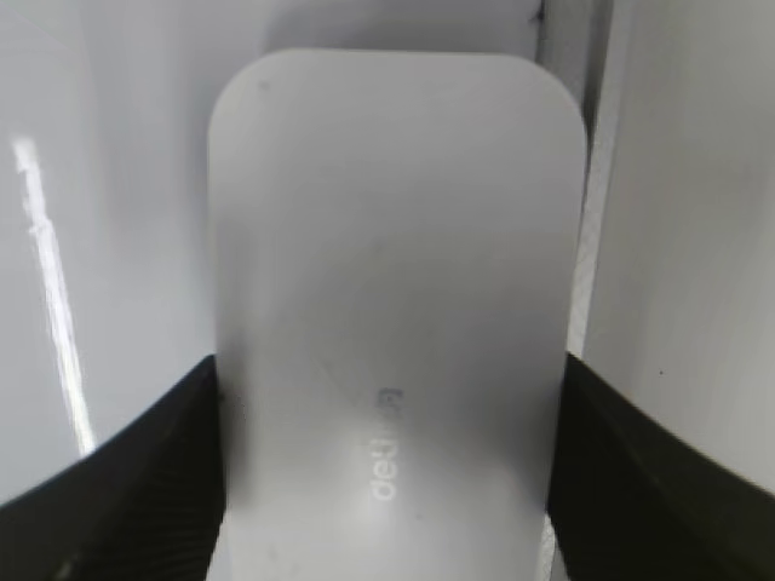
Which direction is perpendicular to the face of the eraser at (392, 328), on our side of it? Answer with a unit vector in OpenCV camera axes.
x=-0.02, y=0.24, z=-0.97
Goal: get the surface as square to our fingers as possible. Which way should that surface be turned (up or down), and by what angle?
Turn it down by 13°.
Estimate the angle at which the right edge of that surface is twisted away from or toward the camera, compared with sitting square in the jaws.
Toward the camera by 2°.
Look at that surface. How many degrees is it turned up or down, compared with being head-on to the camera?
Down by 18°.
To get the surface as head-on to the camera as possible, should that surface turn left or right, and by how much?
Turn it right by 1°.
